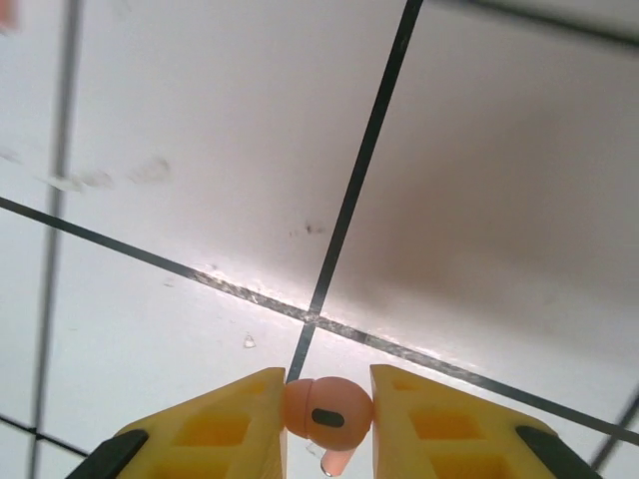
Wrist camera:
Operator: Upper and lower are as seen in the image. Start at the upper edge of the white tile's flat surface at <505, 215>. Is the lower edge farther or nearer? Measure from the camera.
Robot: farther
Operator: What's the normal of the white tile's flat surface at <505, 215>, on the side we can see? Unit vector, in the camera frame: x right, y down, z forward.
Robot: (-0.20, 0.24, -0.95)
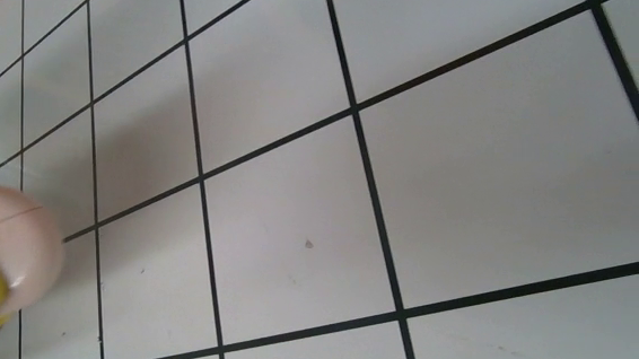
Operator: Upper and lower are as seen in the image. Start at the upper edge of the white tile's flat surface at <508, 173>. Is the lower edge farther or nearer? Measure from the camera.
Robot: nearer
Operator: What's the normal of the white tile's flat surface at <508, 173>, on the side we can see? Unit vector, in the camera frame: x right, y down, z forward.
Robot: (-0.46, -0.26, -0.85)
